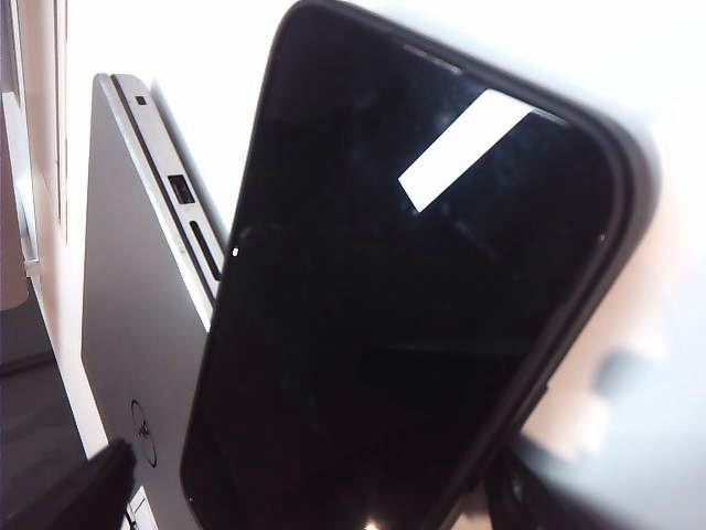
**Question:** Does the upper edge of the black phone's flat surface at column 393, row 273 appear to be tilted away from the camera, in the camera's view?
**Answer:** Nope.

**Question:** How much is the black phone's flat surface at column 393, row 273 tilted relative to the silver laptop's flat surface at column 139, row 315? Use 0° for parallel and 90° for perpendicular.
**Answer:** 6°.

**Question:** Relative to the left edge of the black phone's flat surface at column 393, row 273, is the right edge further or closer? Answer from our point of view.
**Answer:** Closer.

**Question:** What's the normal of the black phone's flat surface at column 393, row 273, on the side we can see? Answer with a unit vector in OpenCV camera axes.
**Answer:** [-0.75, 0.15, -0.65]

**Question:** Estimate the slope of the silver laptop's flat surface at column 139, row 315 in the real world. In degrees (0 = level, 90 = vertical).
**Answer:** 1°.

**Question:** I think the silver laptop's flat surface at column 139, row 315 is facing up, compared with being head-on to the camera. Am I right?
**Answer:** Nope.

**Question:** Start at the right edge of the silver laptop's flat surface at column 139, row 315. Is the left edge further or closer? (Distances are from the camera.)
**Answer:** Further.

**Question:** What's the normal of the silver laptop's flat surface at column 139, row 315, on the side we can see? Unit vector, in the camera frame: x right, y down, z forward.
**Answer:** [-0.78, 0.21, -0.59]

